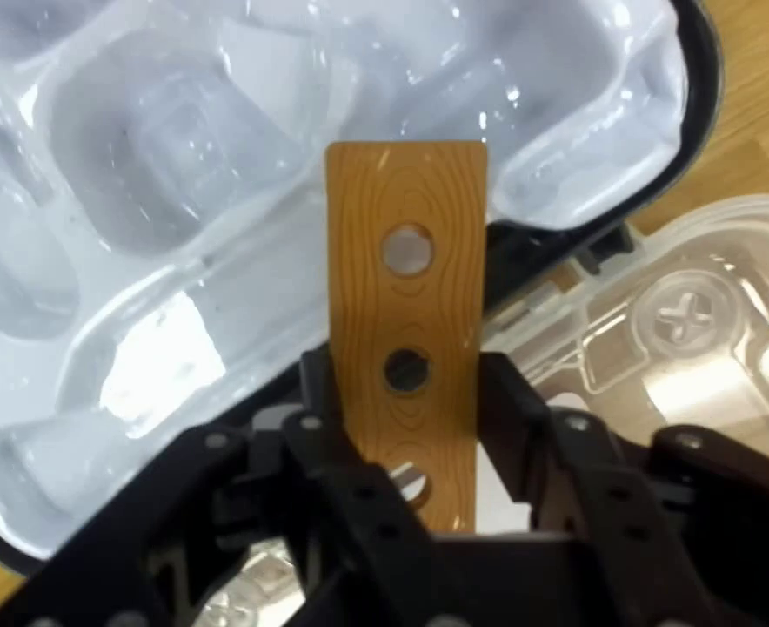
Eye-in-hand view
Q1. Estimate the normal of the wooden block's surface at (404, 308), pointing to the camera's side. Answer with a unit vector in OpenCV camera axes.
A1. (0.17, 0.13, -0.98)

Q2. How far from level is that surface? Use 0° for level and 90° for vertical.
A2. 11 degrees

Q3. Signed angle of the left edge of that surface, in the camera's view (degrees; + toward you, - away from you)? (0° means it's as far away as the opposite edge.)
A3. 11

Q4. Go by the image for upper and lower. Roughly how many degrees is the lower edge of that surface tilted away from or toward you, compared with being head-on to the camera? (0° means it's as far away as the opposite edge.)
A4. 7 degrees away

